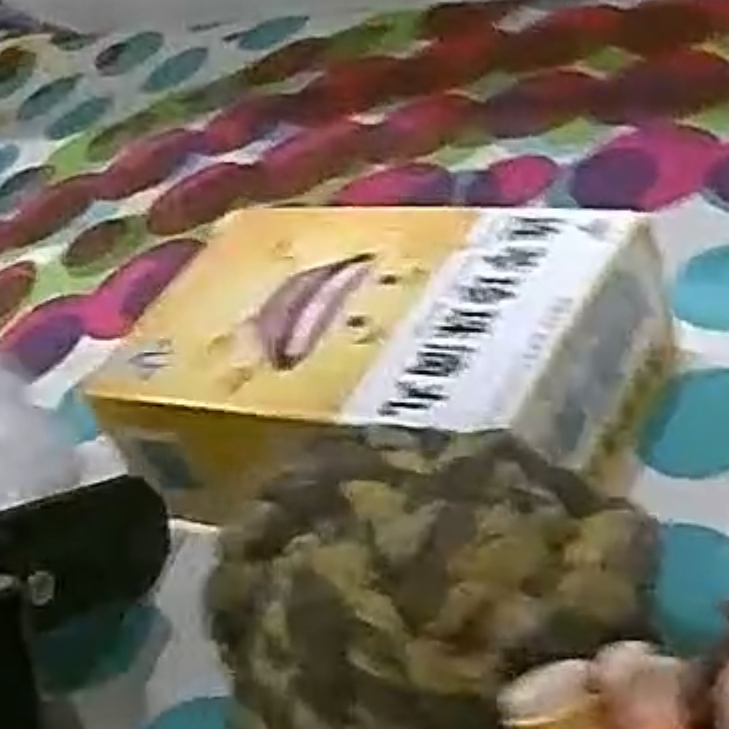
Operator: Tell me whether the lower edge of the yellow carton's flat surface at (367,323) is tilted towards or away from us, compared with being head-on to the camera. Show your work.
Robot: Normal (right, down, forward): x=-0.37, y=-0.74, z=-0.56
Result: towards
